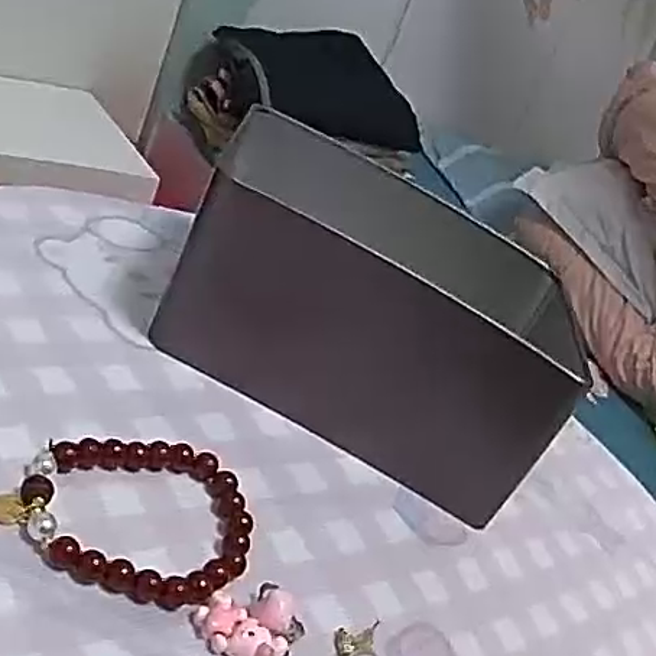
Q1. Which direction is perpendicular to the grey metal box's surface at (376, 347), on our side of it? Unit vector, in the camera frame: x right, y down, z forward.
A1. x=-0.09, y=0.43, z=-0.90

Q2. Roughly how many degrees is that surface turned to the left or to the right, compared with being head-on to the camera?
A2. Left by 3 deg.

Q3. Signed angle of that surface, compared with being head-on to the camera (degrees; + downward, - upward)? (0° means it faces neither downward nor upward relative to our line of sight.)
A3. 27

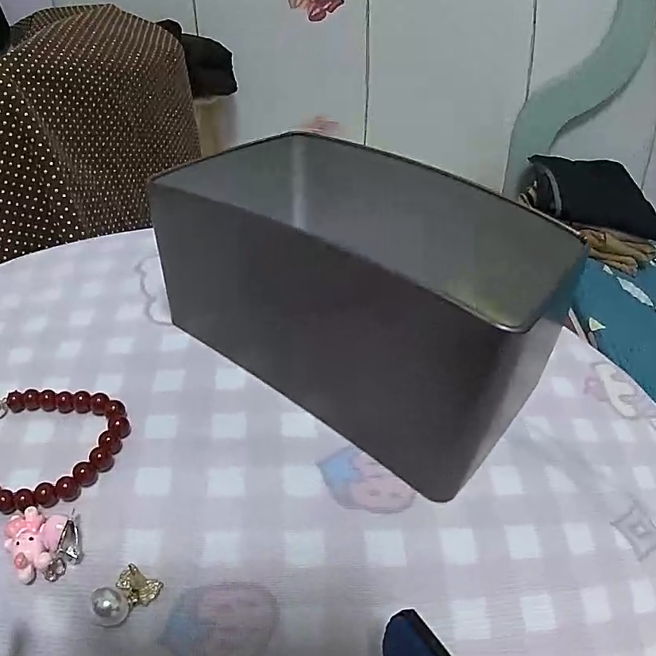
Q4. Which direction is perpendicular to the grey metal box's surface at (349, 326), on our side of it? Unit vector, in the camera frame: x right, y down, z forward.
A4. x=-0.62, y=0.43, z=-0.66

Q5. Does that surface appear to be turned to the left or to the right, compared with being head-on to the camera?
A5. Left.

